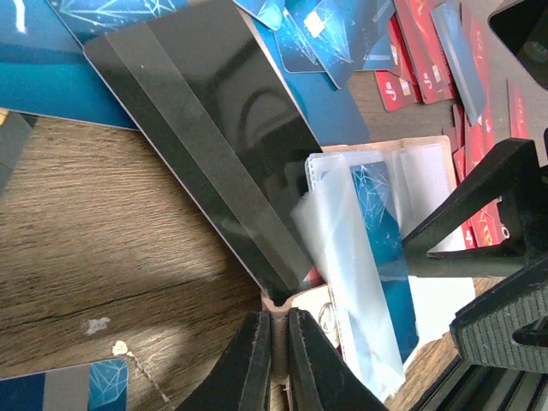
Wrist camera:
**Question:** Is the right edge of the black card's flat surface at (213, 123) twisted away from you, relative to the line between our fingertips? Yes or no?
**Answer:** Yes.

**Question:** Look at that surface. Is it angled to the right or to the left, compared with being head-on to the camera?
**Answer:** Right.

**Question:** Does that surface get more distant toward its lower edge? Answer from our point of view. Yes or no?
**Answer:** No.

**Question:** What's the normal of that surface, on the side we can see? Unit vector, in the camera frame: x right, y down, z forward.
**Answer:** (0.60, -0.11, -0.79)

